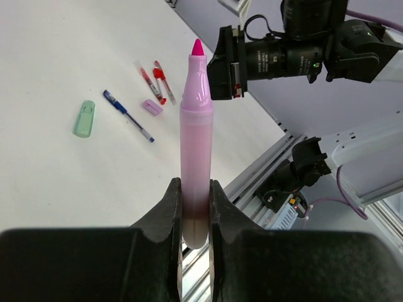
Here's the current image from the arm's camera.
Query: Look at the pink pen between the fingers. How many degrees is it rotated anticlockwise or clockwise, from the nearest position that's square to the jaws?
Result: 0 degrees.
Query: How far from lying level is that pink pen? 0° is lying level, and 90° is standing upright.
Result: 50 degrees.
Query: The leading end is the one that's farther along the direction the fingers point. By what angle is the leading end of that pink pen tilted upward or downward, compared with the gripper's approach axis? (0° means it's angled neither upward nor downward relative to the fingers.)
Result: Upward by 63 degrees.
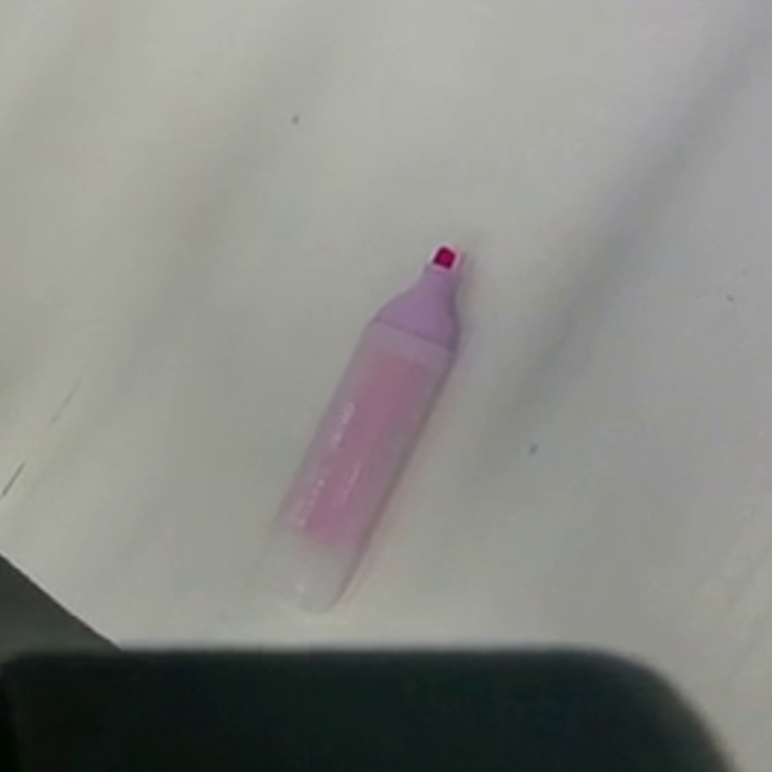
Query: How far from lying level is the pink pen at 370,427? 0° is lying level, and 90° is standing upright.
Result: 1 degree.
